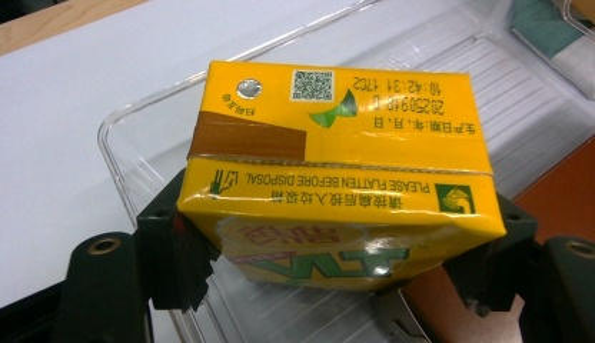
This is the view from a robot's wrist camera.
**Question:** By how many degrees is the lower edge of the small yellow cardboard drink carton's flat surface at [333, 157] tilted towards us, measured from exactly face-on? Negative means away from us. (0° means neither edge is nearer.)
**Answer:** 27

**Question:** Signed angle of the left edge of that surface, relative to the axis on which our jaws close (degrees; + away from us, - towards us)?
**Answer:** 1

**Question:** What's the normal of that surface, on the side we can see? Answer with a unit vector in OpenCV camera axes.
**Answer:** [0.00, -0.41, -0.91]

